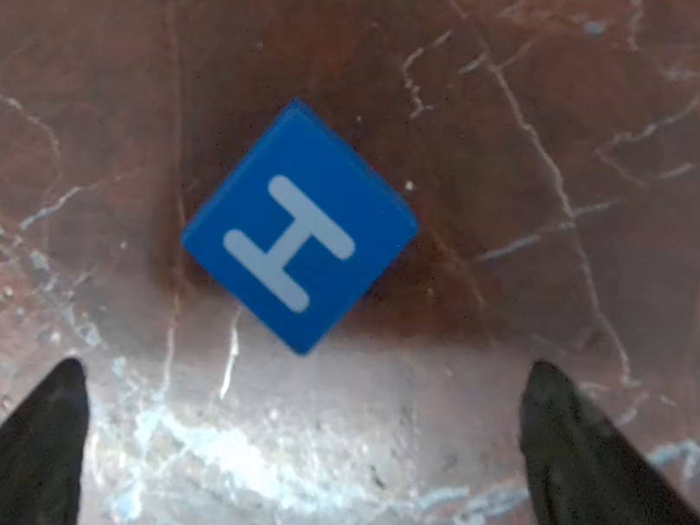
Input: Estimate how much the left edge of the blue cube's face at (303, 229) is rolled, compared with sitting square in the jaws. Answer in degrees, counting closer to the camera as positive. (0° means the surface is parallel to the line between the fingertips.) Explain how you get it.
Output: Normal (right, down, forward): [0.04, 0.35, -0.93]
Line between the fingertips: [1.00, -0.02, 0.09]
Result: -3
